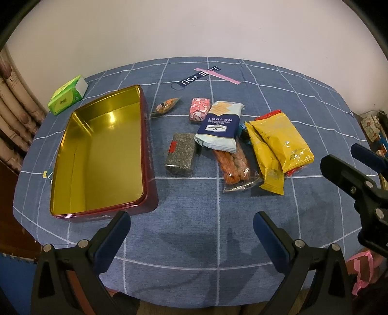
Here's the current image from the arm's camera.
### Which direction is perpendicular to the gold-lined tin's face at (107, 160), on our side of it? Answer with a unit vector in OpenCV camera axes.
(-0.02, -0.48, -0.88)

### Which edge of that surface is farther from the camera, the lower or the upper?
Upper

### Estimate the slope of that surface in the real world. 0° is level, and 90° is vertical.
1 degree

